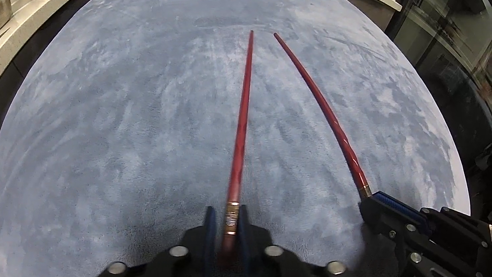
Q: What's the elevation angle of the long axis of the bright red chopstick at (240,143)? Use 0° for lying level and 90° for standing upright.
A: 0°
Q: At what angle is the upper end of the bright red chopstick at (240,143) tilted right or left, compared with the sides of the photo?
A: right by 7°
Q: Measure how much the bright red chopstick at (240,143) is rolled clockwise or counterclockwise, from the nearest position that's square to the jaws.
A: clockwise by 10°
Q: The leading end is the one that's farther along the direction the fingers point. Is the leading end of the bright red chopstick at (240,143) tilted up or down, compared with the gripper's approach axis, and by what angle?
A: up by 49°
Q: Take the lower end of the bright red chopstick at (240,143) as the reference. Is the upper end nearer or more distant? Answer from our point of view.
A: more distant
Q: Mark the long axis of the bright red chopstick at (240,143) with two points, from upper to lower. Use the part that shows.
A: (251,30) and (225,256)
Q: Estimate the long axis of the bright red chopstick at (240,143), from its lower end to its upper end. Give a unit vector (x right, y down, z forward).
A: (0.09, -0.85, 0.52)
